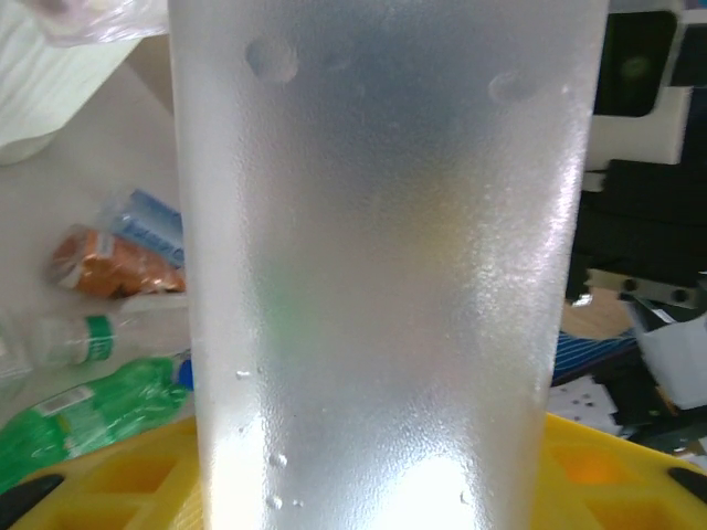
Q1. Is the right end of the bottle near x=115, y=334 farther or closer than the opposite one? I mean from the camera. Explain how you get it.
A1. Ends: right x=188, y=324; left x=30, y=346
Axis, left to right (right, down, forward): [0.59, -0.01, 0.81]
Result: Farther.

